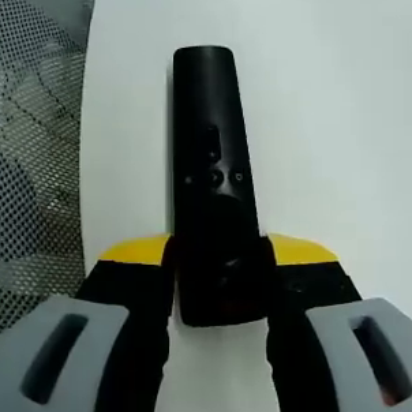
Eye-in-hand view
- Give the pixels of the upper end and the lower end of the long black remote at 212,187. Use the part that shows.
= 202,46 and 225,325
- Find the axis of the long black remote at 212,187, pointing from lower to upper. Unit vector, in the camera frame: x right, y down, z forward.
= x=-0.07, y=-0.98, z=0.20
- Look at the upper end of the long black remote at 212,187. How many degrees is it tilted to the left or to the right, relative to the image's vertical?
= Left by 5 deg.
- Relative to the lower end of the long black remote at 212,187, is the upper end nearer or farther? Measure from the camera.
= Farther.
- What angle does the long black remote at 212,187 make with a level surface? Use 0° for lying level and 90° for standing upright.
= 2 deg.
